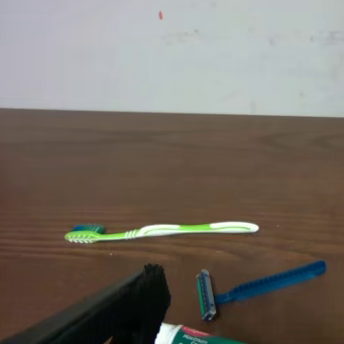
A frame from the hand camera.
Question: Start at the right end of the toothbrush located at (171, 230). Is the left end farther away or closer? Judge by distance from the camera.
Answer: Farther away.

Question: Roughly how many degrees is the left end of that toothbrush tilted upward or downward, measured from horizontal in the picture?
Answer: Downward by 3°.

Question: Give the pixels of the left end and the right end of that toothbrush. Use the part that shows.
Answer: (64, 236) and (258, 225)

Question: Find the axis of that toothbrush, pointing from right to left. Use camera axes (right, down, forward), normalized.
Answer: x=-0.97, y=0.03, z=0.24

